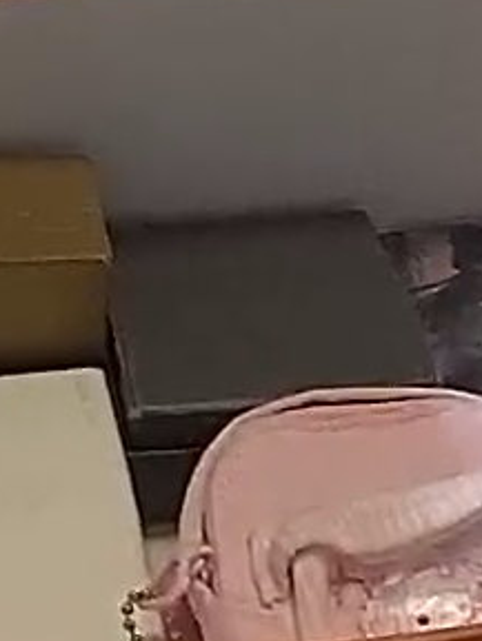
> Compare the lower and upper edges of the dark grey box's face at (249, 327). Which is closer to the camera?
The lower edge.
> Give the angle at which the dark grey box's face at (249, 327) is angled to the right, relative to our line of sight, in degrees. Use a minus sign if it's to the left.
5
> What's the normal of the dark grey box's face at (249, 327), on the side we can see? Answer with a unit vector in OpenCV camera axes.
[0.05, -0.78, -0.63]
